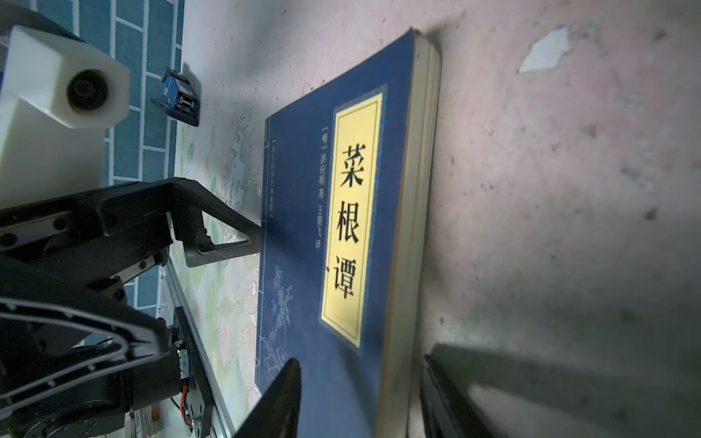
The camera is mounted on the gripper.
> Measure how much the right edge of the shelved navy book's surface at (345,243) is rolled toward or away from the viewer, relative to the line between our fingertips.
Toward by 48 deg
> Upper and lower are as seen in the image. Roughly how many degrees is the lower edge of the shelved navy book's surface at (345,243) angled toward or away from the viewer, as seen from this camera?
0 deg
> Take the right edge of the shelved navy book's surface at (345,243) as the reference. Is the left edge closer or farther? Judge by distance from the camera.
Farther
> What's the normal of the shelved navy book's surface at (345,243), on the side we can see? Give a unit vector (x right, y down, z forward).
x=-0.75, y=-0.06, z=-0.66
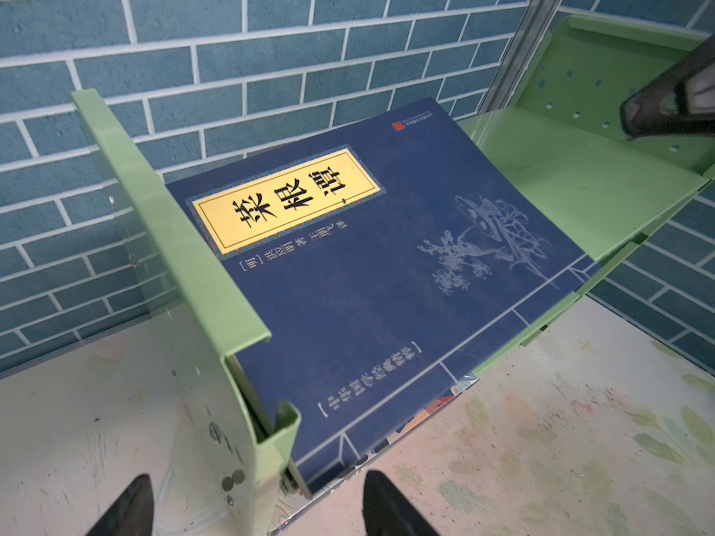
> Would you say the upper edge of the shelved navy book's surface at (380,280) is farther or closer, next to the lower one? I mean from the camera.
Farther
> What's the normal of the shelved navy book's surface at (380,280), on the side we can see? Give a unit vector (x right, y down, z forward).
x=0.39, y=-0.55, z=-0.74
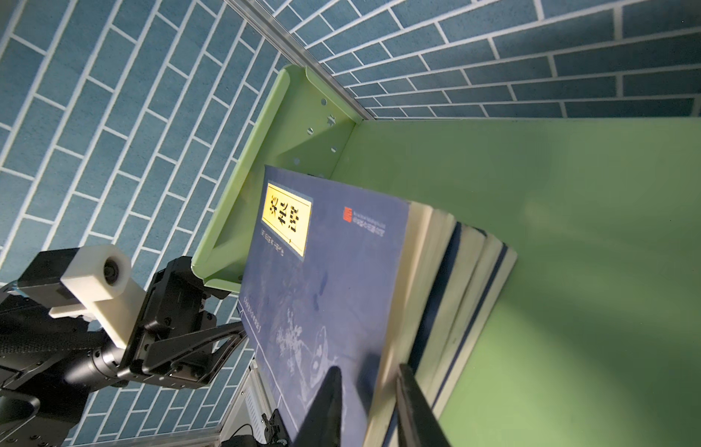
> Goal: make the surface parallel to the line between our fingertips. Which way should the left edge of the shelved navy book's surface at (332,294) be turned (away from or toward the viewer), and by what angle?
Turn it toward the viewer by 52 deg
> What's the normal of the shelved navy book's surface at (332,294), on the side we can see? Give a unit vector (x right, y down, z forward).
x=-0.81, y=-0.15, z=-0.56
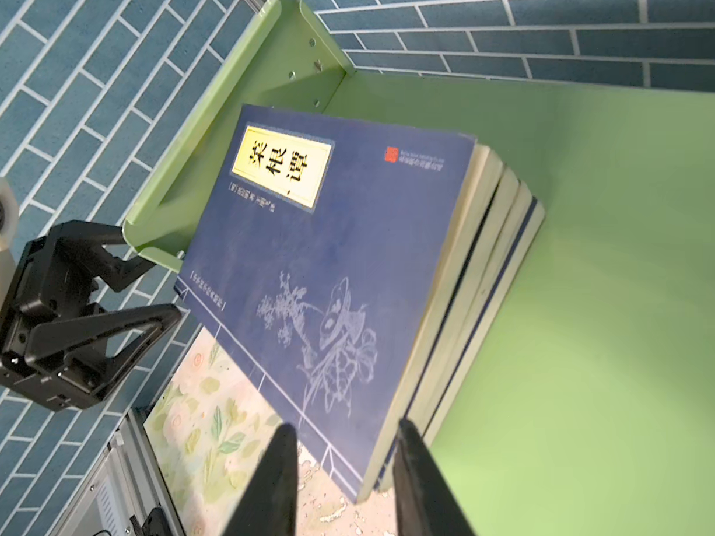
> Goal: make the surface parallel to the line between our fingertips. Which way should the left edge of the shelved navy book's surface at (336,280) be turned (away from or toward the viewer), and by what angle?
Turn it toward the viewer by 43 deg
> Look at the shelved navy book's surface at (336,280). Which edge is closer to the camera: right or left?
Right
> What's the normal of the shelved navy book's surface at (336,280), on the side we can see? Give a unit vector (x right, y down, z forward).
x=-0.64, y=-0.14, z=-0.76
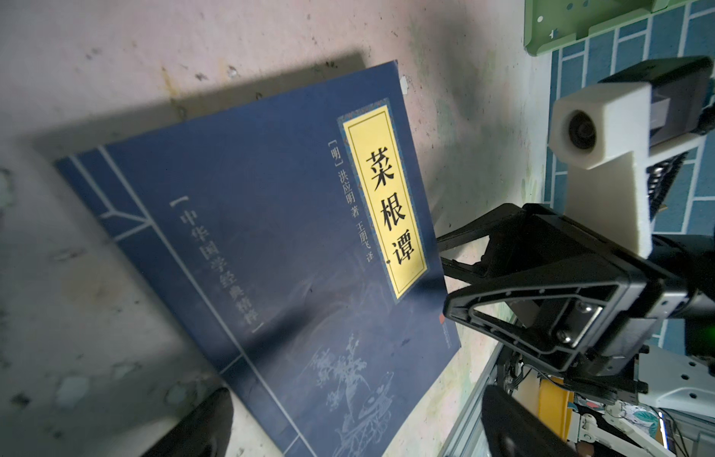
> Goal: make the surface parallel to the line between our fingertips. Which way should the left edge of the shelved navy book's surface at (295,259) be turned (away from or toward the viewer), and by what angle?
Turn it away from the viewer by 38 deg
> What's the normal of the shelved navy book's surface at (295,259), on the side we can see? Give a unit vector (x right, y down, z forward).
x=0.63, y=0.04, z=-0.77
